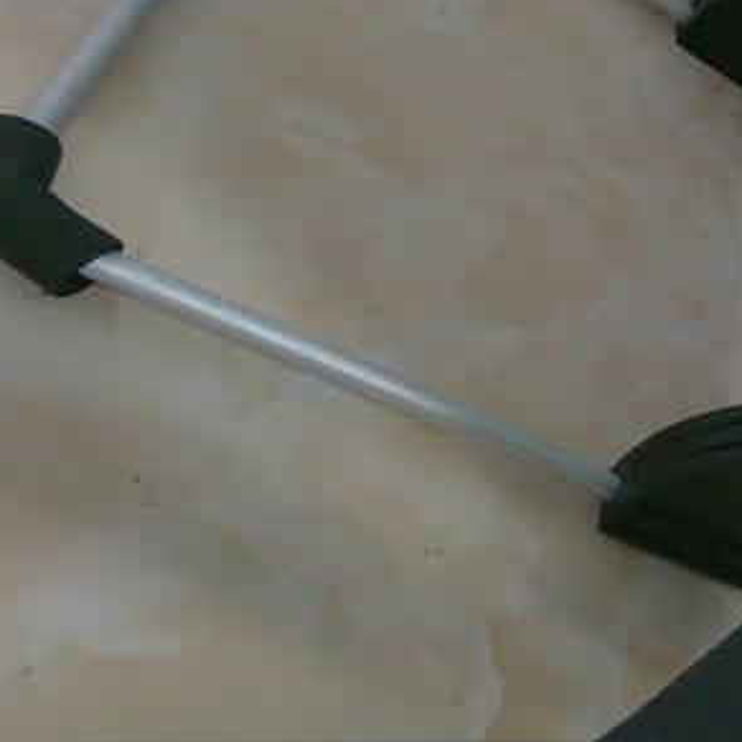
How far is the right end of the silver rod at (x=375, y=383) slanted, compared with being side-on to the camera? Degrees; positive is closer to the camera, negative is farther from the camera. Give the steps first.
Ends: right (x=617, y=487); left (x=88, y=260)
Axis, left to right (right, down, forward): x=0.90, y=0.42, z=0.12
Result: -7
